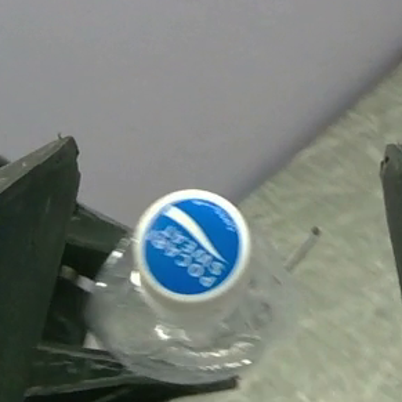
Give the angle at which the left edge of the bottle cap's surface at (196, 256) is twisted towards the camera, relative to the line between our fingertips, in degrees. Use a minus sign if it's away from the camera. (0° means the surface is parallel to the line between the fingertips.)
-6
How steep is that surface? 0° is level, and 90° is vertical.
30 degrees
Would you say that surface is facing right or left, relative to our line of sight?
Left
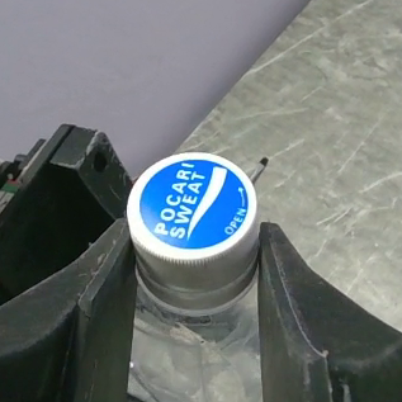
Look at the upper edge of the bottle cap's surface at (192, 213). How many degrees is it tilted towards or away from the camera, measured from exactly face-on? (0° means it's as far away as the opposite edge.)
30 degrees away from the camera
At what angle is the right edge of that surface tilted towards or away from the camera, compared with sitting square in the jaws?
0 degrees
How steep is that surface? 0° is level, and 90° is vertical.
27 degrees
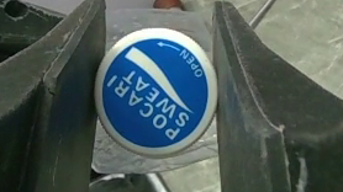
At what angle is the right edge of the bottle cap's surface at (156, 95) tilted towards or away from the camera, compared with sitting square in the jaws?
1 degree away from the camera
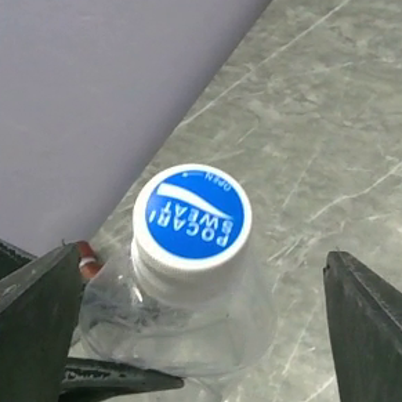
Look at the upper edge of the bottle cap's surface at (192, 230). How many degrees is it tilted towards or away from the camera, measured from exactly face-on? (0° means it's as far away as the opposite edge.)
12 degrees away from the camera
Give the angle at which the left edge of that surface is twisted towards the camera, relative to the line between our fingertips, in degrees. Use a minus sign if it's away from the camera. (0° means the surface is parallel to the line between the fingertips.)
5
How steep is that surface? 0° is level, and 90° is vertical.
33 degrees
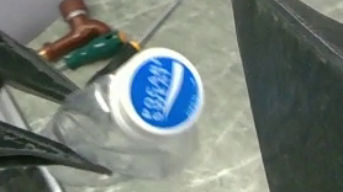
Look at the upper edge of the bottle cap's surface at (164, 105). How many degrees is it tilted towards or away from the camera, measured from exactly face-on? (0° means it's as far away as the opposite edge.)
6 degrees towards the camera
